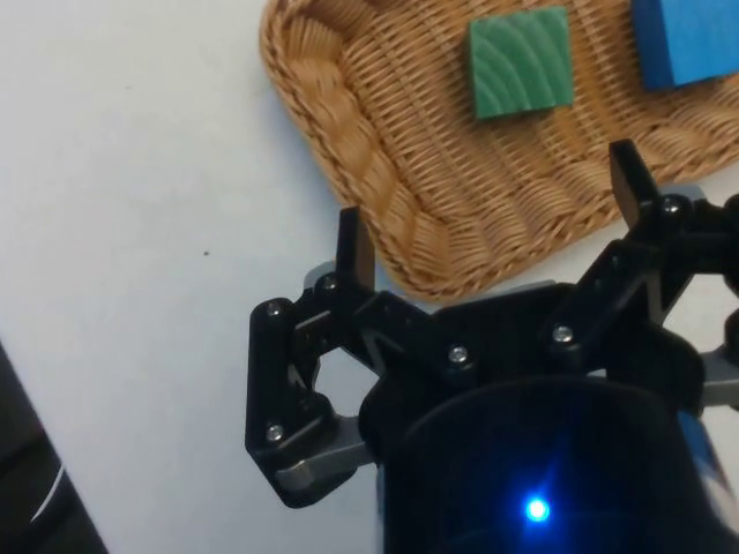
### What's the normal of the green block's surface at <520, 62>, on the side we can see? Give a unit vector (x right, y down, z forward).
(-0.07, 0.17, -0.98)

